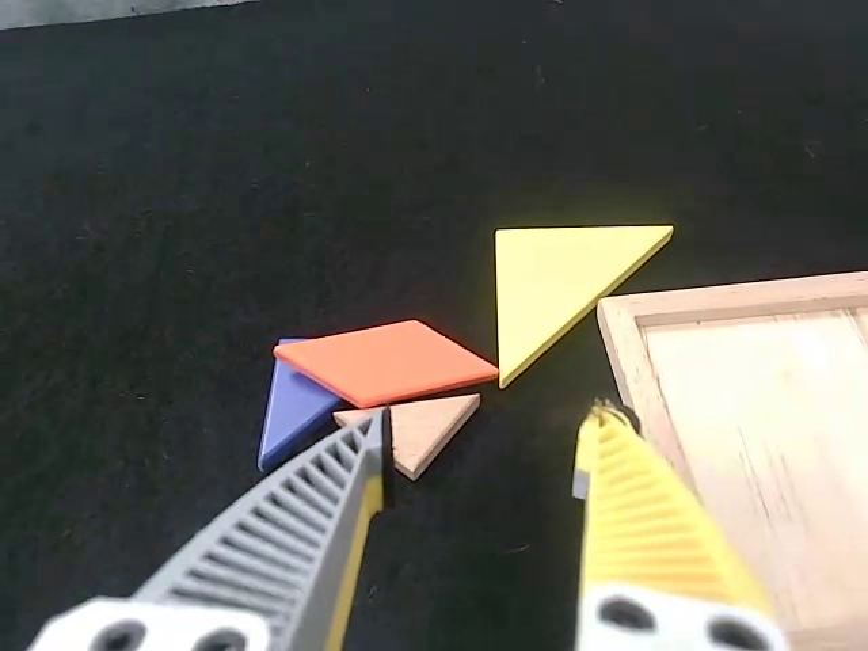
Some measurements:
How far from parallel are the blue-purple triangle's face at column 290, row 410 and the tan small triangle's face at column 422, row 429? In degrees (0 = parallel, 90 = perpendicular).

3 degrees

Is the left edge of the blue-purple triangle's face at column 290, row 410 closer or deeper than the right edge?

Deeper

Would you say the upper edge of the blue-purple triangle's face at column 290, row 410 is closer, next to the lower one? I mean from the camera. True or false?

False

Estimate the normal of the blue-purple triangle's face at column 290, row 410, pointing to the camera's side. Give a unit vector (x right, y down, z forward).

[-0.08, -0.52, -0.85]

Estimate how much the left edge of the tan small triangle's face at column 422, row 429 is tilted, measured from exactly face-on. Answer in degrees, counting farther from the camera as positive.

3

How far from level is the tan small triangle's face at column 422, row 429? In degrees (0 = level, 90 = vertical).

3 degrees

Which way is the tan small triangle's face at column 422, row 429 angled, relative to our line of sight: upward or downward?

Up

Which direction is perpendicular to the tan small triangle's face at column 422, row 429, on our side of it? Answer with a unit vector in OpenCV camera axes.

[-0.03, -0.54, -0.84]

